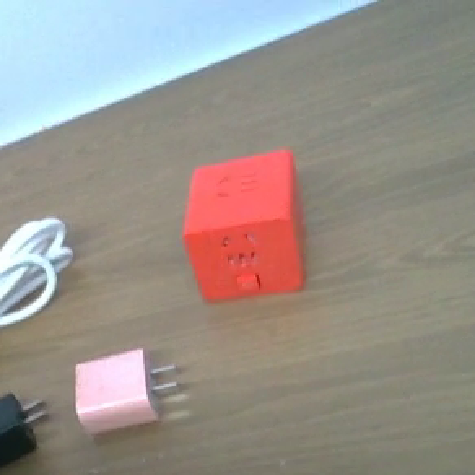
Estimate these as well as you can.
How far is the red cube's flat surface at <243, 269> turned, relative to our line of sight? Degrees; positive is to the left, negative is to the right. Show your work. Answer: Normal (right, down, forward): (-0.03, 0.67, -0.74)
Result: 3
